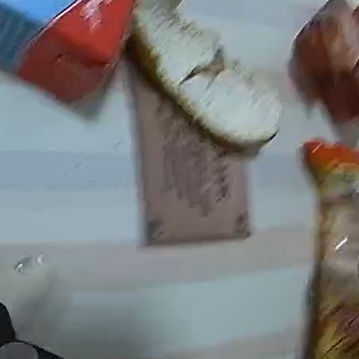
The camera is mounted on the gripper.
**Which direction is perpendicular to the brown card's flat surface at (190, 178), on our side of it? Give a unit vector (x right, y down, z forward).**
[0.55, -0.20, -0.81]

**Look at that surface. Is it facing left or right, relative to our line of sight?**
right

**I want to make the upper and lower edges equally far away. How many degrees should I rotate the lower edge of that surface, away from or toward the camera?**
turn it 14° away from the camera

